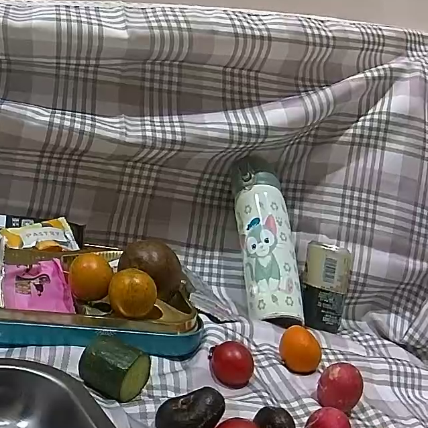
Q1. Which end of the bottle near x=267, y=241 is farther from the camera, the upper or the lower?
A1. the upper end

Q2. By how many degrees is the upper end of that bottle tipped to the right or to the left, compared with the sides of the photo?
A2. to the left by 9°

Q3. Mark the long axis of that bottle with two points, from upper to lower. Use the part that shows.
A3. x=249, y=157 and x=277, y=326

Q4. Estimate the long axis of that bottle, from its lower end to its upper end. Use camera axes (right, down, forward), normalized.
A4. x=-0.11, y=-0.87, z=0.48

